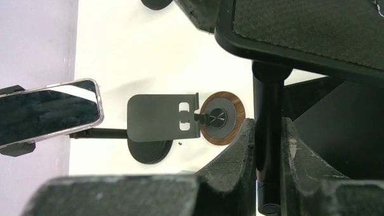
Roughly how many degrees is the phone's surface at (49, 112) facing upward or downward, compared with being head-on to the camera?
20 degrees upward
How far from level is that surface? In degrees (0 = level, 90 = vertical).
41 degrees
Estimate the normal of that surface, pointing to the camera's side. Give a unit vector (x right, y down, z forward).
[-0.01, -0.32, -0.95]
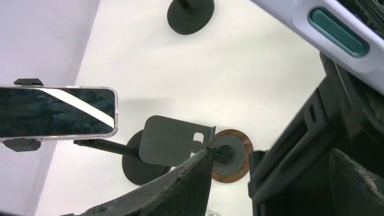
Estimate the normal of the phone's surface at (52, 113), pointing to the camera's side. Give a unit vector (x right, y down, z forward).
[0.14, -0.37, -0.92]
